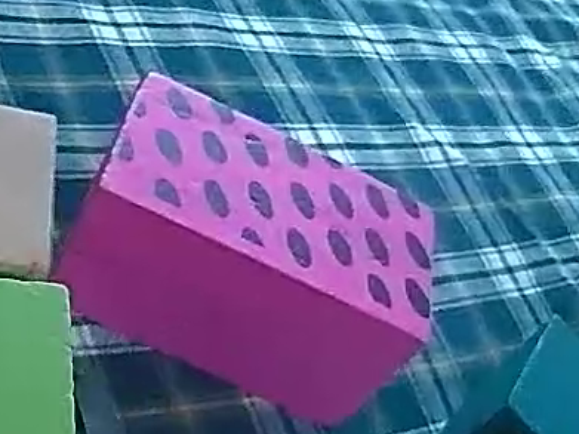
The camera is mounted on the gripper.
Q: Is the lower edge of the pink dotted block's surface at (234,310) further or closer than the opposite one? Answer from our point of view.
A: further
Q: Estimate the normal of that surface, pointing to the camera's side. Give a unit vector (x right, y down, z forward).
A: [-0.13, 0.67, -0.73]
